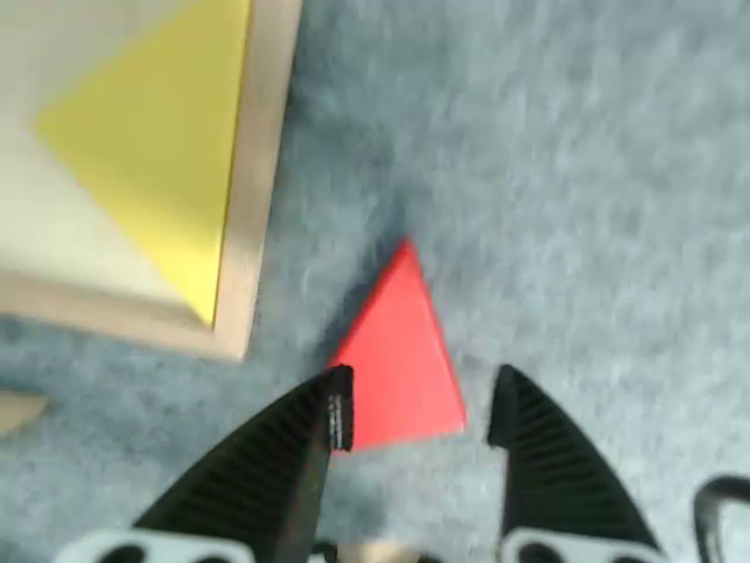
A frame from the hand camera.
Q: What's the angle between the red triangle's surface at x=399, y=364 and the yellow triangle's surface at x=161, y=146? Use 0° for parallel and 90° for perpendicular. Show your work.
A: Normal (right, down, forward): [-0.07, 0.44, -0.89]
Other normal: [-0.02, 0.47, -0.88]
Result: 4°
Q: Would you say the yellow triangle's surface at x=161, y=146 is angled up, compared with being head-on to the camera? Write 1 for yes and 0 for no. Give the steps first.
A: Normal (right, down, forward): [-0.02, 0.47, -0.88]
Result: 0
